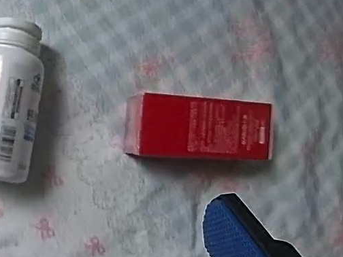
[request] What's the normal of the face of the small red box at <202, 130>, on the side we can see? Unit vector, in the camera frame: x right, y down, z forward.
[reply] x=0.35, y=-0.01, z=-0.94
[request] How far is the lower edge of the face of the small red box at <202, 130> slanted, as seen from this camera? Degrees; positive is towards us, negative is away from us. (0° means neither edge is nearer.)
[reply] 1
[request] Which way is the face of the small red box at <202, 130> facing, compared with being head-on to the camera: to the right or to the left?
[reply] to the right
